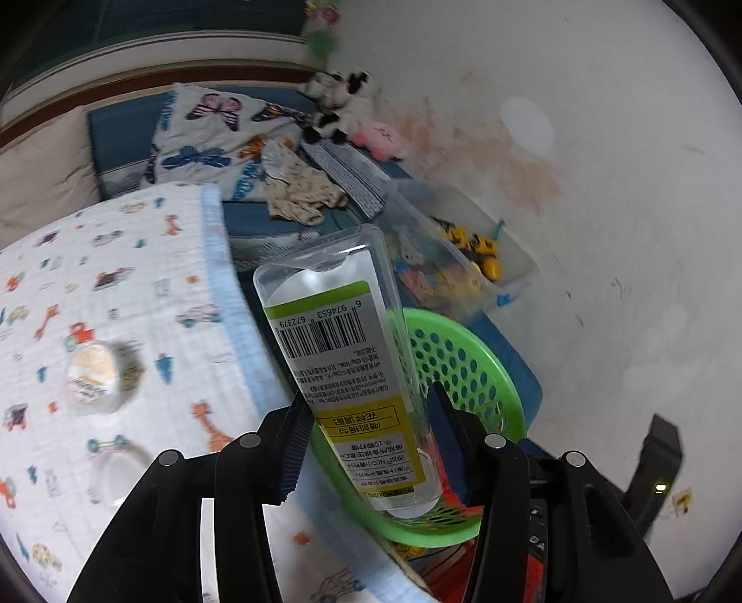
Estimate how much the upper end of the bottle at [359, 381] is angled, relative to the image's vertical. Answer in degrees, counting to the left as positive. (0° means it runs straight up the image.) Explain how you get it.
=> Ends: upper [310, 240]; lower [414, 518]
Result: 21
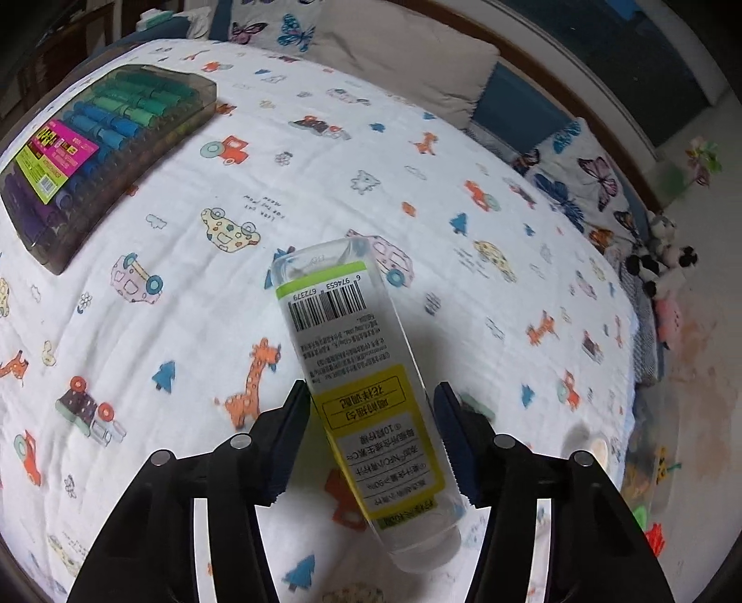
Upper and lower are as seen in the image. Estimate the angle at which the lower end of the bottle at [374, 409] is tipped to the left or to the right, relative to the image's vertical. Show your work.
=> Ends: lower [437, 567]; upper [316, 244]
Result: 21° right
